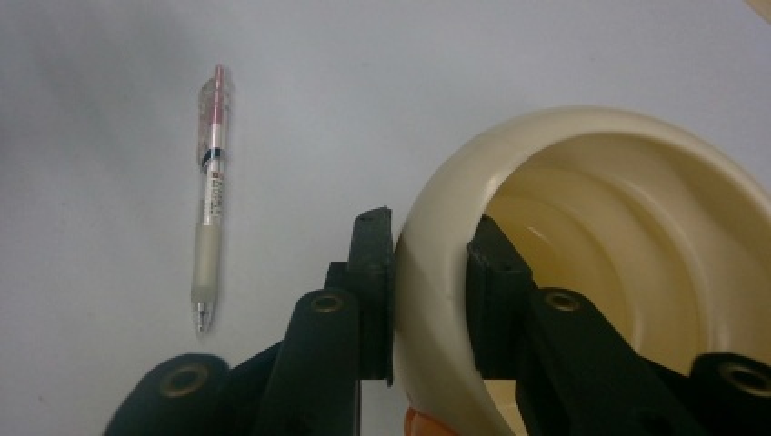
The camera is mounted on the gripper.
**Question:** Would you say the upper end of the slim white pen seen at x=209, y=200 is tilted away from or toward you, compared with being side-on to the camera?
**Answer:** Away

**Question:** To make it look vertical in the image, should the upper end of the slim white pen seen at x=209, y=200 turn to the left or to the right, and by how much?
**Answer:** Turn it left by 2°

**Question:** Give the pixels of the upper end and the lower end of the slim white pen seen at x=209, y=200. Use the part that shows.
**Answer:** x=215, y=65 and x=204, y=334

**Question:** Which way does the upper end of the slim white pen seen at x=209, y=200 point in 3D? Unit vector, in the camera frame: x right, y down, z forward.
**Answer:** x=-0.07, y=-0.97, z=0.24

